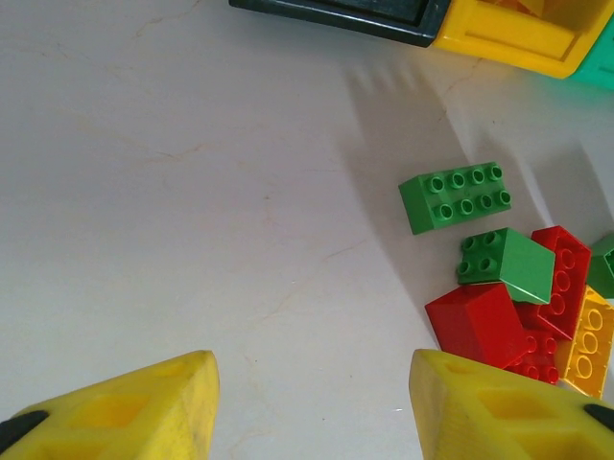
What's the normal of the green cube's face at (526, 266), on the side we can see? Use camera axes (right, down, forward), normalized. (0.35, -0.21, -0.91)
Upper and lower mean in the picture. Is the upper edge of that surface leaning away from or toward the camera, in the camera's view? away
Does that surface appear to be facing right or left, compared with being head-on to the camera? right
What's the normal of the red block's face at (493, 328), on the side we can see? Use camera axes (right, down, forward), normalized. (0.35, -0.21, -0.91)
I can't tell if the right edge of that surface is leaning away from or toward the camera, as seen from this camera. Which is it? away
